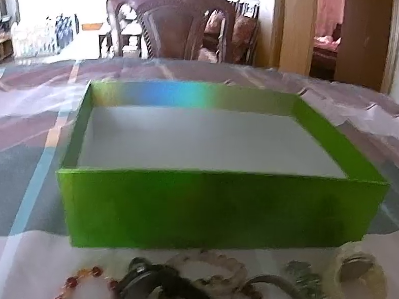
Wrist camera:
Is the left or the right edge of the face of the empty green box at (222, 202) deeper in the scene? Right
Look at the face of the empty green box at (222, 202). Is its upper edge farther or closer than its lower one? Closer
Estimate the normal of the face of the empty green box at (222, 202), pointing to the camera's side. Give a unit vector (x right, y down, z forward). x=0.19, y=0.50, z=-0.85
